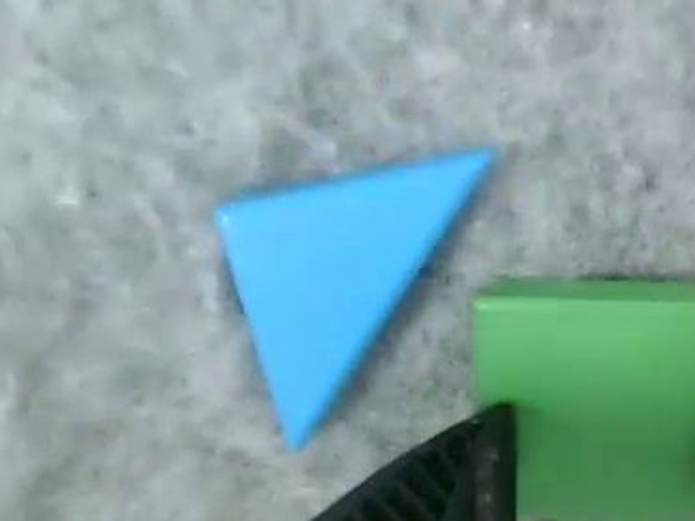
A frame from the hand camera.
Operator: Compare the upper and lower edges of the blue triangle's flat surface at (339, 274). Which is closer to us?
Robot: The upper edge
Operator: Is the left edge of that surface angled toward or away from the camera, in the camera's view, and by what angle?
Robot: 7° away from the camera
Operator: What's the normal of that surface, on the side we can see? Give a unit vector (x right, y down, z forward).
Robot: [-0.10, 0.27, -0.96]
